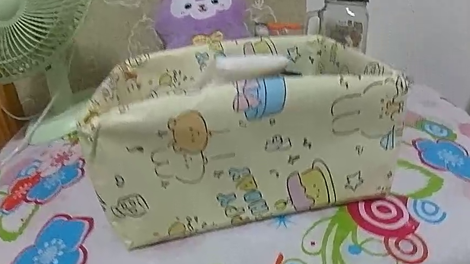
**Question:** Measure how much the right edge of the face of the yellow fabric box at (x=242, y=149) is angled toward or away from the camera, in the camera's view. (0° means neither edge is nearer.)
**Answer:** 13° away

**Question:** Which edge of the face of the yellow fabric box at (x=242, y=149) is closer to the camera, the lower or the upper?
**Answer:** upper

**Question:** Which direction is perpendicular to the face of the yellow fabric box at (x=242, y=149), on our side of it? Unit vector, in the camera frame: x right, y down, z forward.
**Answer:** (0.18, 0.45, -0.88)

